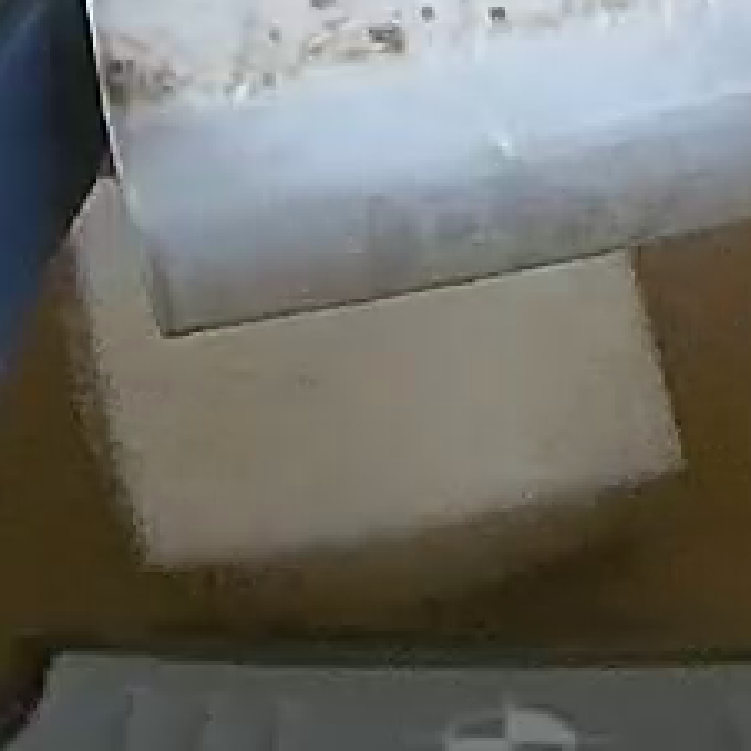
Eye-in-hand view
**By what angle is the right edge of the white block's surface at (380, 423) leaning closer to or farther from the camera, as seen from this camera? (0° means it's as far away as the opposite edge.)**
1 degree closer to the camera

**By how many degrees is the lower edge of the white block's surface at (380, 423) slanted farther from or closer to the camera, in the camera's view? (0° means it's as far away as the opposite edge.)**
10 degrees closer to the camera

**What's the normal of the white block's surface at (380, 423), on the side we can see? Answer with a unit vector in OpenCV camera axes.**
(-0.01, -0.19, -0.98)

